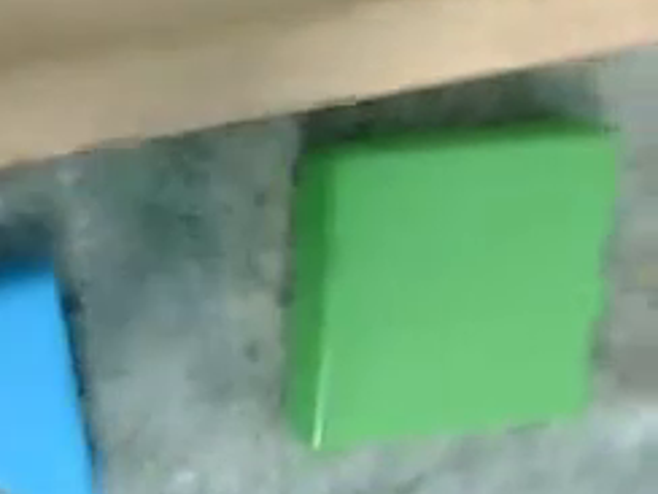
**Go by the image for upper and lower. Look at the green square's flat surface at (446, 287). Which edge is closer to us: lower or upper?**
Upper.

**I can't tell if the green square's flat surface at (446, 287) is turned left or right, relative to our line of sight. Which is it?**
Right.

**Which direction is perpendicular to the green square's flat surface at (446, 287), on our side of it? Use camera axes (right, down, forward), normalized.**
x=0.46, y=0.24, z=-0.86

